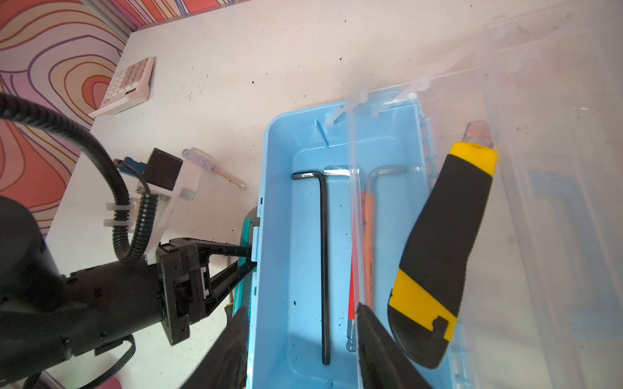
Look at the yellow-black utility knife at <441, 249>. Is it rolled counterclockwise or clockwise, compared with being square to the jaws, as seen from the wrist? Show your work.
Ends: upper <474, 143>; lower <407, 357>
Axis, lower to upper (right, down, forward): x=0.41, y=-0.89, z=0.19
Fingers: x=-0.06, y=-0.45, z=0.89
Result: CW.
